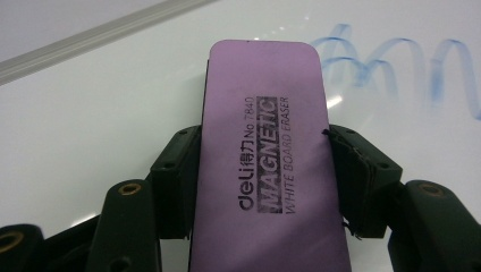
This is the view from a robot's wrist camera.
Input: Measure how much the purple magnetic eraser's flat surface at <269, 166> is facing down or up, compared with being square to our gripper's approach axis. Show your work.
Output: Normal (right, down, forward): x=0.05, y=-0.37, z=-0.93
Fingers: x=0.00, y=-0.32, z=0.95
Result: Up by 40°.
